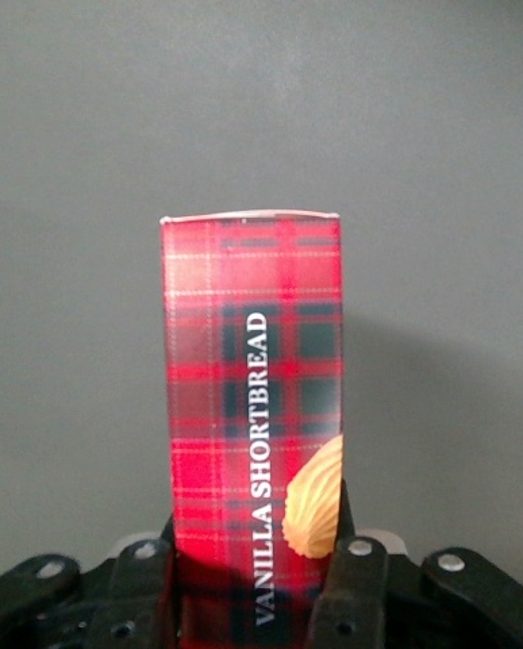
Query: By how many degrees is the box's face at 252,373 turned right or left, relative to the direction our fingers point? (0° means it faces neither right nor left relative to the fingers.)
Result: Left by 2°
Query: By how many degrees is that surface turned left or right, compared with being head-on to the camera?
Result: Left by 7°
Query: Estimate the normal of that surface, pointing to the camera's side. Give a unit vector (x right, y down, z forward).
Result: x=-0.10, y=0.06, z=-0.99
